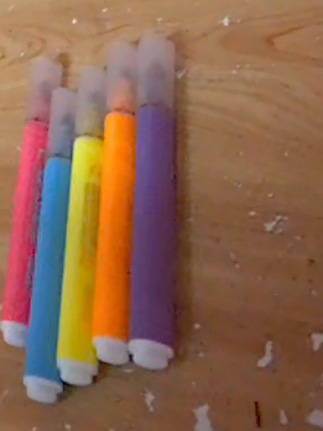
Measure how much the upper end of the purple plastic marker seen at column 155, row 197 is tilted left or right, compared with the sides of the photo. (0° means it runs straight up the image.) Right by 1°
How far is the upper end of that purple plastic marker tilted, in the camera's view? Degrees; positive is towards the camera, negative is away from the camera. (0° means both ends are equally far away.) -28
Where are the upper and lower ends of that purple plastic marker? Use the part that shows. column 157, row 35 and column 153, row 369
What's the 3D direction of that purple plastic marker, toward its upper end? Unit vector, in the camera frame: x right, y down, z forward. (0.04, -0.90, 0.44)
